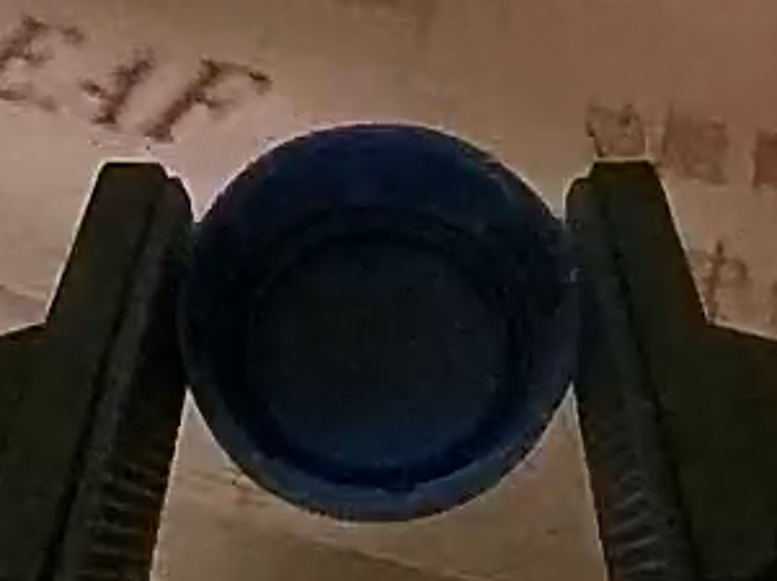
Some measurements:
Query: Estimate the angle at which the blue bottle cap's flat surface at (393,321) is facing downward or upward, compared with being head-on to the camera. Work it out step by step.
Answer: Normal (right, down, forward): (-0.08, -0.03, -1.00)
Result: Up by 1°
